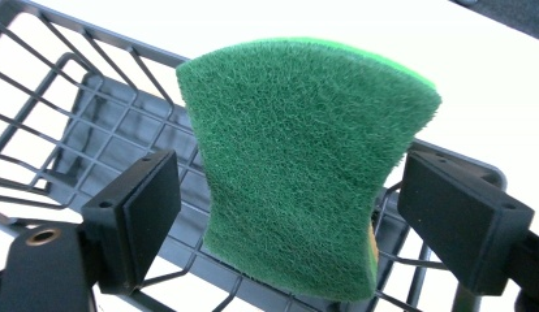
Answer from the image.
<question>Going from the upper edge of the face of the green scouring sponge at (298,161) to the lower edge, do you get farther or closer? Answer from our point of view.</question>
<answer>farther</answer>
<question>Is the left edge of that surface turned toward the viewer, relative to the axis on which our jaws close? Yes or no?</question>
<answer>no</answer>
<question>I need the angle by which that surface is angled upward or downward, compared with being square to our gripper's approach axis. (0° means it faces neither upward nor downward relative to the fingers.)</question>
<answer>down by 9 degrees</answer>
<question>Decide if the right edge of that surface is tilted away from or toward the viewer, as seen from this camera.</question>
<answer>toward</answer>
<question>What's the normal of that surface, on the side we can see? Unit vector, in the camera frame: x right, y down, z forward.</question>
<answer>(-0.28, 0.43, -0.86)</answer>
